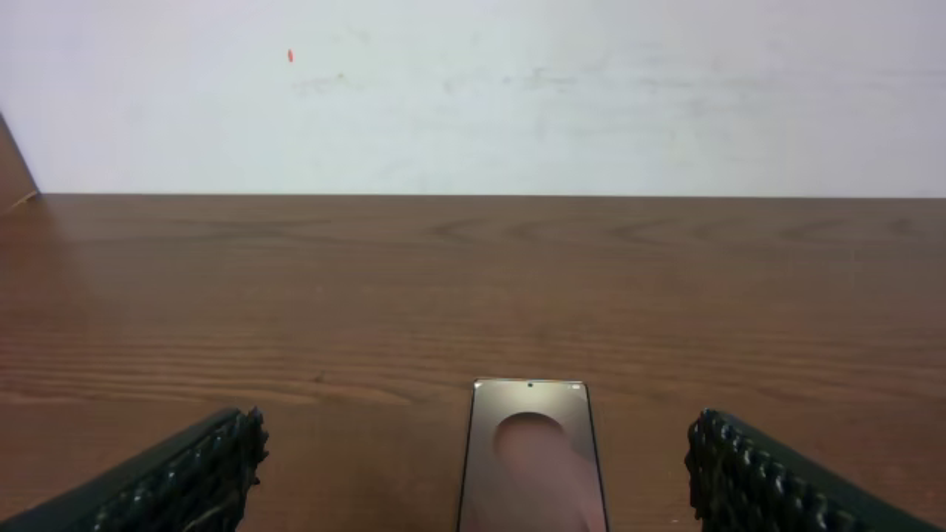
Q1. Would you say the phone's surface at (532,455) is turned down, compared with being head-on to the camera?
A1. No

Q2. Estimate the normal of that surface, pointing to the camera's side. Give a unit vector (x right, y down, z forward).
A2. x=-0.03, y=-0.85, z=-0.53

